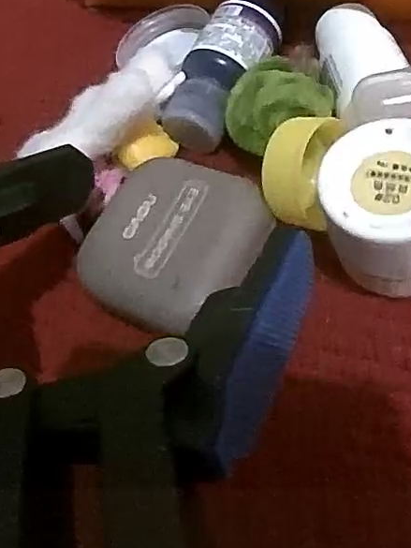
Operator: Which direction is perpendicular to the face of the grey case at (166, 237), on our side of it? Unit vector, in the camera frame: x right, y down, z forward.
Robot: [-0.33, -0.49, -0.81]
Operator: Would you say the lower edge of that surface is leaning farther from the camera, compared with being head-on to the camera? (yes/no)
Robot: No.
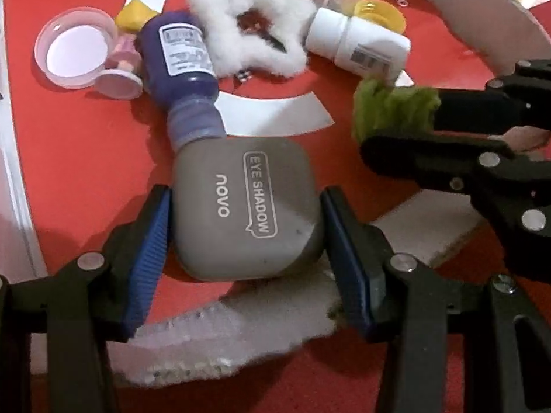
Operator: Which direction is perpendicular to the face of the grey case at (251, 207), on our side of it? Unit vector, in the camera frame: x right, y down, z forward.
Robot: [0.17, -0.38, -0.91]
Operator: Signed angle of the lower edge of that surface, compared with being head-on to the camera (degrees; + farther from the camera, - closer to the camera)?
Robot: -22
